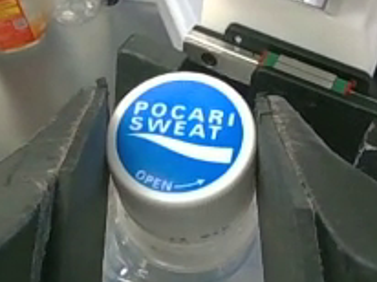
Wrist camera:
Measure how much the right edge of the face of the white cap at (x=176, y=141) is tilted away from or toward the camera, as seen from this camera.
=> Toward the camera by 4 deg.
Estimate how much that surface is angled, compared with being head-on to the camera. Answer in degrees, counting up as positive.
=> 26
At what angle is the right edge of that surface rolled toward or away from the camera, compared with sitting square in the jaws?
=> Toward the camera by 2 deg.
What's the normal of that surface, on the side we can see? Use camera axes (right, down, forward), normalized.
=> x=-0.04, y=-0.44, z=-0.90
